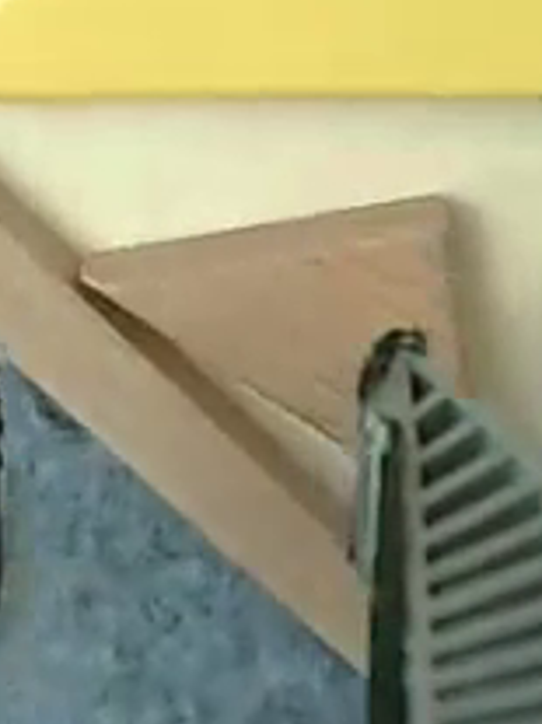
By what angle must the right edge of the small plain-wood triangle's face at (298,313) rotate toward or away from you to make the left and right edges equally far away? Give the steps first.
Normal (right, down, forward): (0.00, 0.43, -0.90)
Result: turn it 1 degree toward me

